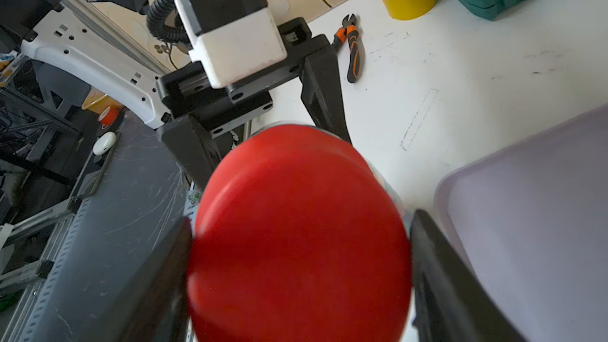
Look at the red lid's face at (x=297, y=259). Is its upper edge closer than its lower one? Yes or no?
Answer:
yes
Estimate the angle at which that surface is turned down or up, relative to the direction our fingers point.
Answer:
30 degrees up
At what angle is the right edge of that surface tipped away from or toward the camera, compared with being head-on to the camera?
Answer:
5 degrees away from the camera
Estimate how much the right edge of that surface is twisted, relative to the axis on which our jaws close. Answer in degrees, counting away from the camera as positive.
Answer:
3
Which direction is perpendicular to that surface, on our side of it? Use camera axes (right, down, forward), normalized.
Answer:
[0.10, 0.26, -0.96]
